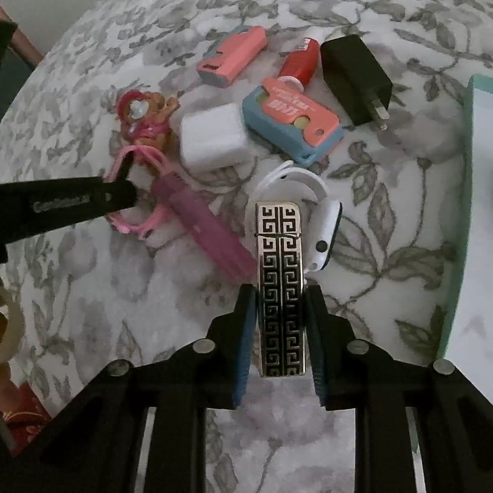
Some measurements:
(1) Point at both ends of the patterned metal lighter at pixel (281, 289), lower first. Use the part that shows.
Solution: (284, 377) and (278, 201)
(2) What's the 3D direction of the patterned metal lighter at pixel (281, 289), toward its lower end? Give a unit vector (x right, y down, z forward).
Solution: [0.01, 0.99, -0.15]
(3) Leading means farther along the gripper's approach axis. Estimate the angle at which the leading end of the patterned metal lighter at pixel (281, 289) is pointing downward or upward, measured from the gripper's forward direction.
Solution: Up by 61 deg
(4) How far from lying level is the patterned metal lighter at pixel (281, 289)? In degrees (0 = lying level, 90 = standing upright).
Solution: 5 deg
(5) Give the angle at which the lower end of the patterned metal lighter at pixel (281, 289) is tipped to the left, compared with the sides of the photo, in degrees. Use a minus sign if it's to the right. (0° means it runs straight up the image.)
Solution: -2
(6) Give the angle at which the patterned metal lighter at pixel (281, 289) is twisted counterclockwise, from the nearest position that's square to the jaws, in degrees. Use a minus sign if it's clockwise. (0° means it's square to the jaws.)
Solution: 2
